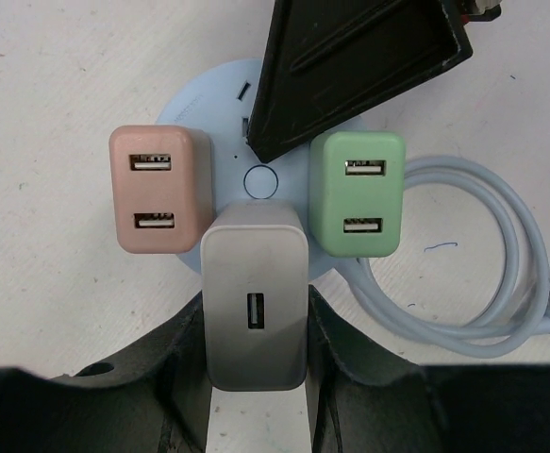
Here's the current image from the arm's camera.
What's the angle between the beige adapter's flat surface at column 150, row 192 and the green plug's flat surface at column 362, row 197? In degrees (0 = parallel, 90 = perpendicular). 5 degrees
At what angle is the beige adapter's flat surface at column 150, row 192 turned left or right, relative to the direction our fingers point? right by 5 degrees
